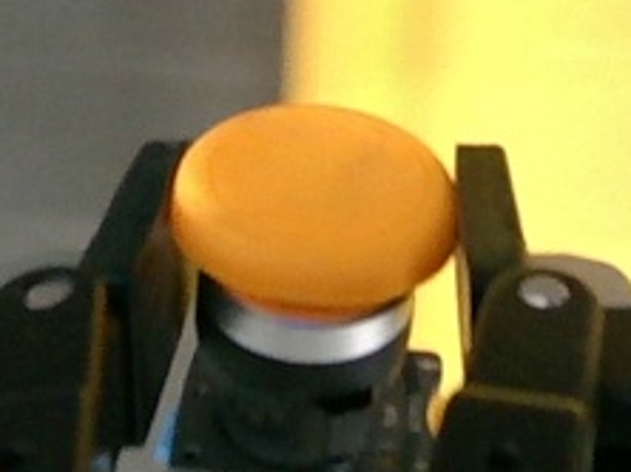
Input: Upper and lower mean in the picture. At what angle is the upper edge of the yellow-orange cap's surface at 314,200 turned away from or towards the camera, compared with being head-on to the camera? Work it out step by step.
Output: Normal (right, down, forward): [0.03, -0.69, -0.72]
Result: Away by 46°.
